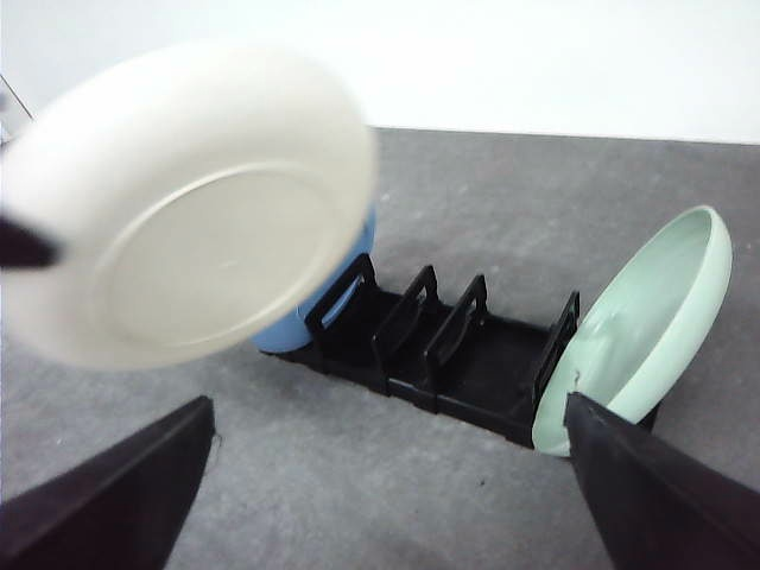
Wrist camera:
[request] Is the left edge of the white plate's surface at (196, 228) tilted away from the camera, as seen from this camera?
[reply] No.
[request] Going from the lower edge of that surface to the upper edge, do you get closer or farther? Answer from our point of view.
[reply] Closer.
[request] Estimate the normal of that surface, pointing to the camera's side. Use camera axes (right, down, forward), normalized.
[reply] (0.44, 0.47, -0.76)
